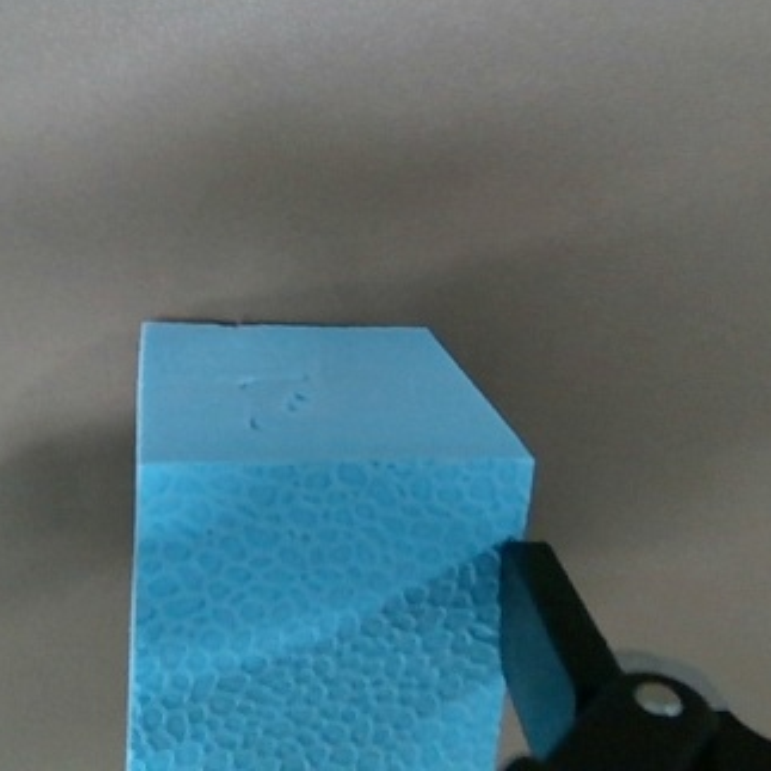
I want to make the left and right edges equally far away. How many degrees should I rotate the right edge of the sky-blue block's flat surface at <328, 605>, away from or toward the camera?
turn it 10 degrees toward the camera
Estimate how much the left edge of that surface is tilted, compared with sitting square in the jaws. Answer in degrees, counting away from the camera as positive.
-7
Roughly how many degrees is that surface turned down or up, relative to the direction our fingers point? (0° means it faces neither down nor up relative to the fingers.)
4 degrees down
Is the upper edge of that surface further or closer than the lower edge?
closer
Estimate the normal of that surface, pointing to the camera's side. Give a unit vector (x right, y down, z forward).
[0.21, 0.33, -0.92]
